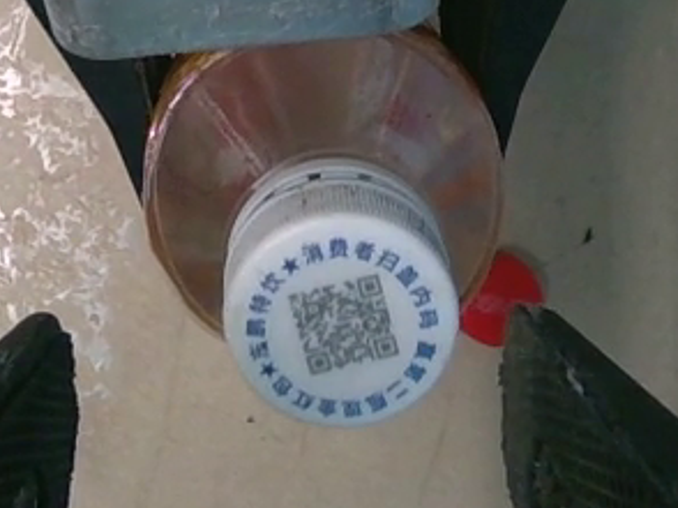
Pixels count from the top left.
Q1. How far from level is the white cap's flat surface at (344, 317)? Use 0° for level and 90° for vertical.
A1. 16 deg

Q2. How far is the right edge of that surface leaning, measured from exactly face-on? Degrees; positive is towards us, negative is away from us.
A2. -4

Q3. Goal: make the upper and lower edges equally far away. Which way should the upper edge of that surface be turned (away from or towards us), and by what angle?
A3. turn it 28 deg away from us

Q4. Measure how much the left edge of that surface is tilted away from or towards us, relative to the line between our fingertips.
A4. 1 deg towards us

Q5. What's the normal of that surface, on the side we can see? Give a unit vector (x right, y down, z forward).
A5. [0.06, 0.40, -0.91]

